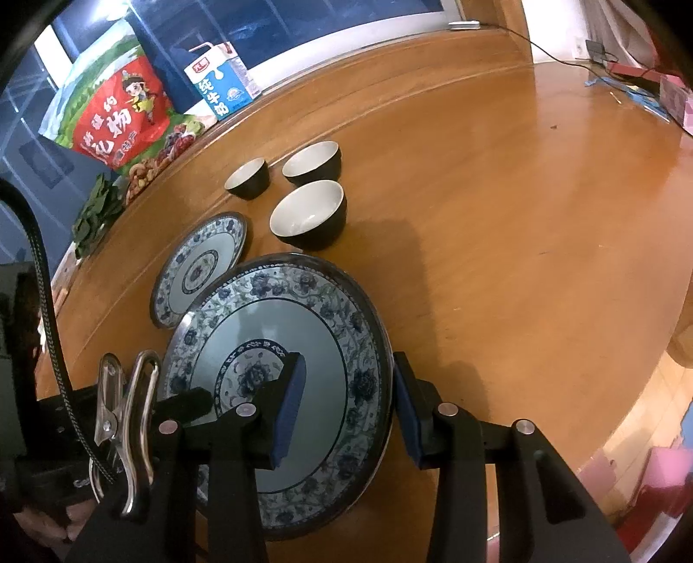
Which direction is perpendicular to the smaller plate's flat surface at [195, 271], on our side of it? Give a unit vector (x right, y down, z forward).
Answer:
(-0.35, -0.54, -0.77)
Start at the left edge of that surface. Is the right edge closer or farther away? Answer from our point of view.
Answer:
closer
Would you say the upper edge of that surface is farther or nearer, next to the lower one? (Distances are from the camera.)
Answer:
farther
